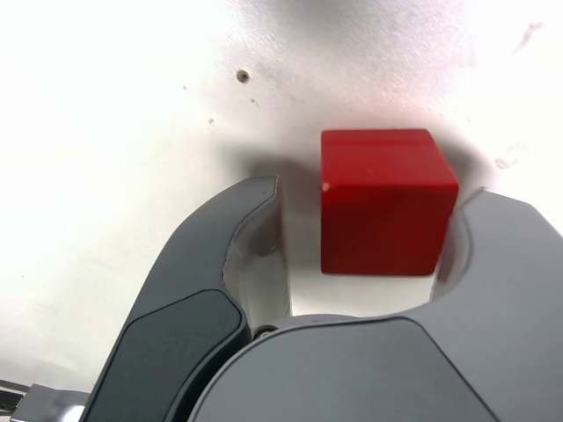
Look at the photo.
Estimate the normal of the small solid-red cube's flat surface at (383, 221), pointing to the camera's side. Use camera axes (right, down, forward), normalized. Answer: x=-0.12, y=0.57, z=-0.82
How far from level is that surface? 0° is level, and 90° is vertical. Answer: 3 deg.
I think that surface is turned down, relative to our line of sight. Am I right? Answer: Yes.
